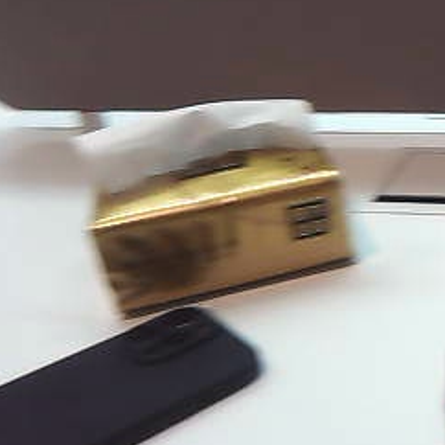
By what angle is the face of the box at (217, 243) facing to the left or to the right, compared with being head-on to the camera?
Right by 5°.
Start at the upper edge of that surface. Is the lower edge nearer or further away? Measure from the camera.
Further away.
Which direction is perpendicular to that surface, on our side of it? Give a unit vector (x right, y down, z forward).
x=0.07, y=0.40, z=-0.91
